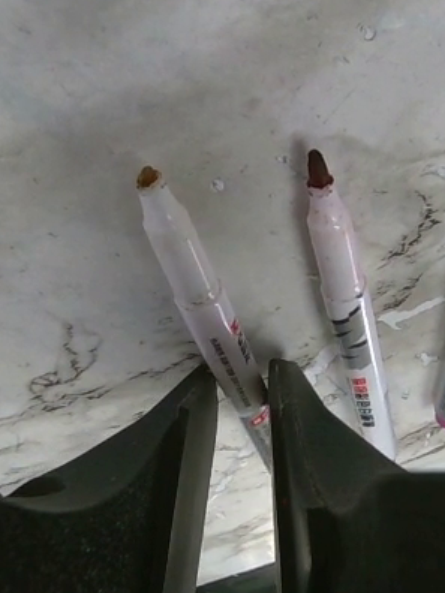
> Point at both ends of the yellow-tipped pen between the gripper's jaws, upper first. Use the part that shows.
[139, 169] and [279, 465]
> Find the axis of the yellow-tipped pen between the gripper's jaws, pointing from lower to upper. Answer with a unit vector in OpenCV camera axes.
(-0.27, -0.64, -0.72)
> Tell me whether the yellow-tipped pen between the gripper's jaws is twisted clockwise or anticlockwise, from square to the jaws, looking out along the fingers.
anticlockwise
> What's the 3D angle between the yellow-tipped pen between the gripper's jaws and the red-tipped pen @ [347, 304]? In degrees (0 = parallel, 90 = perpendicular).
2 deg
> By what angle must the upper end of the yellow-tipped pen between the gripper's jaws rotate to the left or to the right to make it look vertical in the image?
turn it to the right by 25 deg
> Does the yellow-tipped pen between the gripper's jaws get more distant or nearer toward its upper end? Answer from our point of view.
nearer
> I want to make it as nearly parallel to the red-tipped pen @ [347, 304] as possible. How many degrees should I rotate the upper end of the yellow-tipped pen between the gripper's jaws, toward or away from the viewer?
0 deg
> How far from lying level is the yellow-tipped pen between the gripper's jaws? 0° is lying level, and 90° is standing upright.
4 deg
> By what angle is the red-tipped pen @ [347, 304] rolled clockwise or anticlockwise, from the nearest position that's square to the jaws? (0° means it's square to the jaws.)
anticlockwise by 14 deg
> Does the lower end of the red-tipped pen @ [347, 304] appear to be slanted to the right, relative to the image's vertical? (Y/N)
Y
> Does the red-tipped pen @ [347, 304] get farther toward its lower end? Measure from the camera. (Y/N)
Y
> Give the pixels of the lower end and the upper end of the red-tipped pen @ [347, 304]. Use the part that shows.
[383, 462] and [312, 148]
